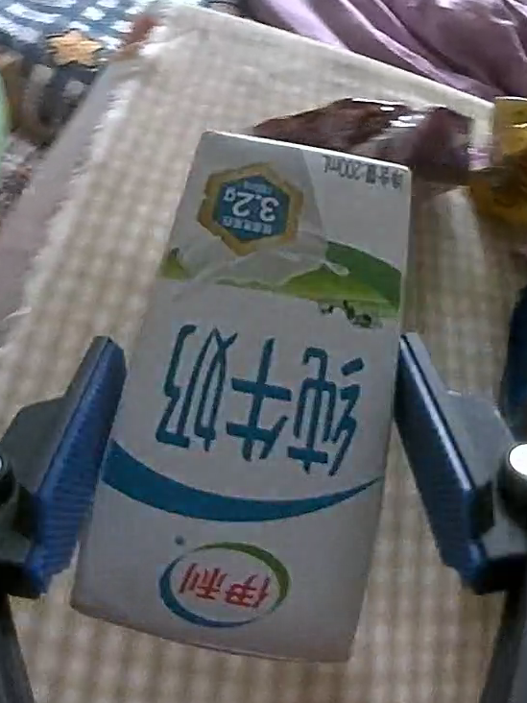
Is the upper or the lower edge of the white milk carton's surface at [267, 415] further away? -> The upper edge
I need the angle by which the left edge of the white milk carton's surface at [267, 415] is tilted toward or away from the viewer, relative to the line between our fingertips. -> Toward the viewer by 1°
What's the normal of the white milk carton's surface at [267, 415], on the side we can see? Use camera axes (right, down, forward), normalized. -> x=0.03, y=-0.27, z=-0.96
